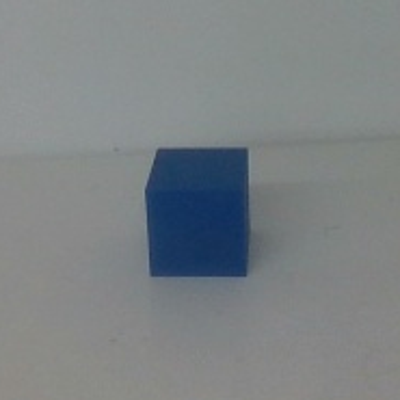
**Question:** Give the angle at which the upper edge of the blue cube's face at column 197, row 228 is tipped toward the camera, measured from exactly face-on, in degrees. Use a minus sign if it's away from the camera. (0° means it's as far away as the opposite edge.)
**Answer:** 34

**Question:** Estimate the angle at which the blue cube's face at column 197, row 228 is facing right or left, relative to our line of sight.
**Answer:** 5 degrees left

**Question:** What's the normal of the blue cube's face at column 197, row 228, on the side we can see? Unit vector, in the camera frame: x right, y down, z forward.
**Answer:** x=-0.06, y=0.54, z=-0.84

